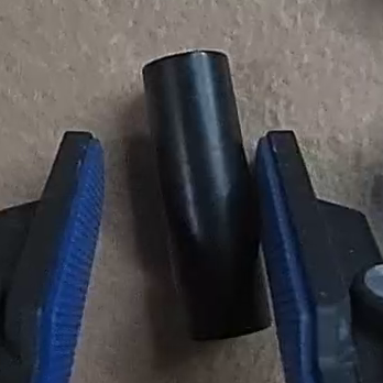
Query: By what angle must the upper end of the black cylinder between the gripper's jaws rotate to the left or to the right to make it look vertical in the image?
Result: turn it 9 degrees right
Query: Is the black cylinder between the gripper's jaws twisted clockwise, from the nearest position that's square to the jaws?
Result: no
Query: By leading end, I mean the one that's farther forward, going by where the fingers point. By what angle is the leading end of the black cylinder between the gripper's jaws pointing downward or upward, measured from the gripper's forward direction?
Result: 59 degrees up
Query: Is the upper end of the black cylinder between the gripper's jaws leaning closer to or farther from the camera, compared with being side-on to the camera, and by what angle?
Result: 3 degrees closer
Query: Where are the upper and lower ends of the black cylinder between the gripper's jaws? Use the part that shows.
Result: [184, 52] and [228, 337]
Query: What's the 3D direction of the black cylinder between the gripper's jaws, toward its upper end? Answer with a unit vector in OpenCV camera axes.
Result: (-0.15, -0.99, -0.04)
